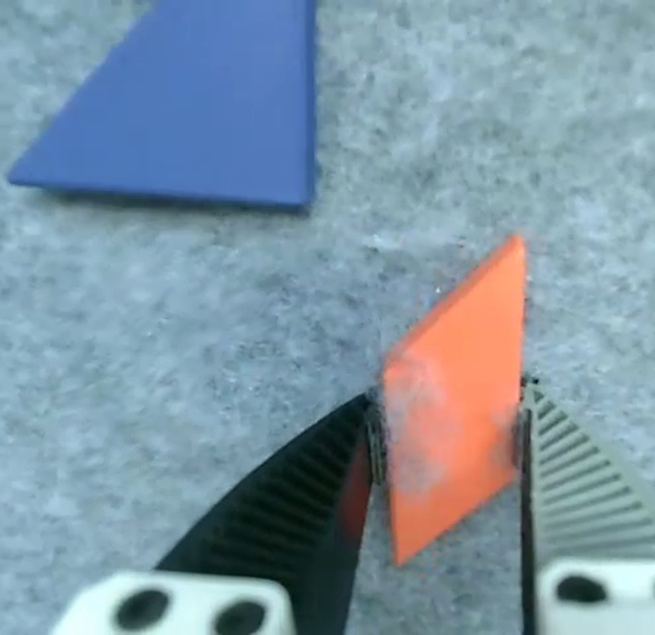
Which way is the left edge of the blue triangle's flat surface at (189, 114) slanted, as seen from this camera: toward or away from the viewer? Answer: away from the viewer
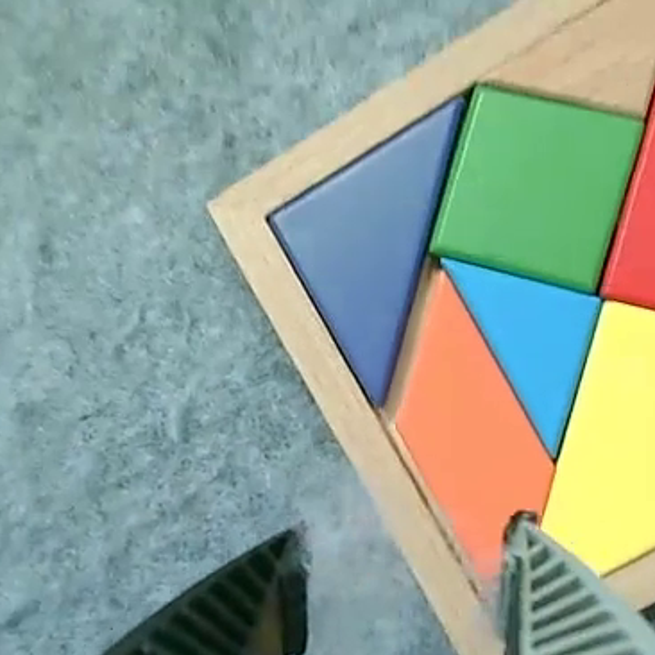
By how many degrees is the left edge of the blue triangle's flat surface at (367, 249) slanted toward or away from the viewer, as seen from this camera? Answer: away from the viewer by 8 degrees
